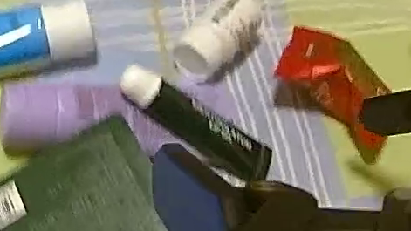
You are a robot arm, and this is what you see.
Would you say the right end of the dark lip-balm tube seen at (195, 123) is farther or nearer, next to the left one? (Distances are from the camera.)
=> farther
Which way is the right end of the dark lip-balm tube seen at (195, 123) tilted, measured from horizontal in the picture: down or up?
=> down
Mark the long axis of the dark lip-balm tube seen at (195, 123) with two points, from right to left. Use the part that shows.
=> (267, 174) and (123, 72)
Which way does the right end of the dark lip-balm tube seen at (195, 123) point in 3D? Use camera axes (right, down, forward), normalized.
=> [0.77, 0.55, 0.31]
